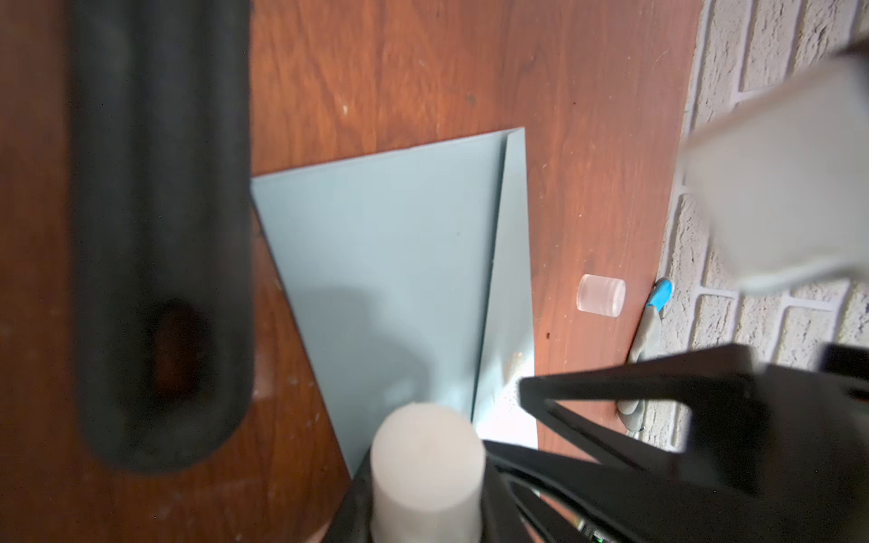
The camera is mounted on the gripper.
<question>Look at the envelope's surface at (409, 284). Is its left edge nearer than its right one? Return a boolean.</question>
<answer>True</answer>
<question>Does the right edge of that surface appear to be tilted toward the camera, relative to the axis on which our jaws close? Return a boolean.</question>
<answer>False</answer>
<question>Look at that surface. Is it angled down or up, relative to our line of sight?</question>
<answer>Down</answer>
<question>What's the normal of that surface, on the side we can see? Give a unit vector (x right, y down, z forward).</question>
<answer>[0.72, 0.12, -0.68]</answer>
